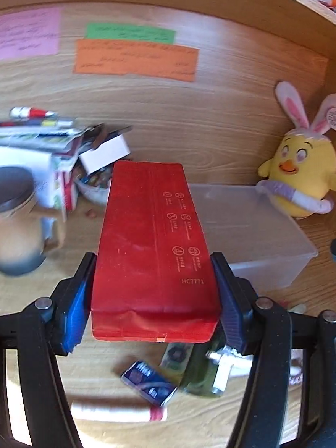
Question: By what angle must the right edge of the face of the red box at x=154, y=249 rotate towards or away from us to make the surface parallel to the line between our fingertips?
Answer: turn it towards us by 4 deg

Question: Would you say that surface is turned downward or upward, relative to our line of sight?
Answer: up

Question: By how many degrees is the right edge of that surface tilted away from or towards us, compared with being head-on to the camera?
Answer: away by 6 deg

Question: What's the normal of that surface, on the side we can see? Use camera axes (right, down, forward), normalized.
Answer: (0.11, -0.75, -0.65)

